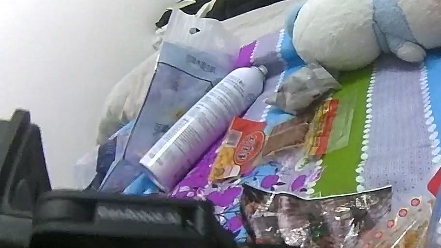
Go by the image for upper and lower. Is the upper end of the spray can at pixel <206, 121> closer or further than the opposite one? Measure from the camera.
further

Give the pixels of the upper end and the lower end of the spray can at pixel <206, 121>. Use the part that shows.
<264, 65> and <153, 182>

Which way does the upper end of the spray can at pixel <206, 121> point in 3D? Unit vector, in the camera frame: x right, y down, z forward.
x=0.64, y=-0.66, z=0.39

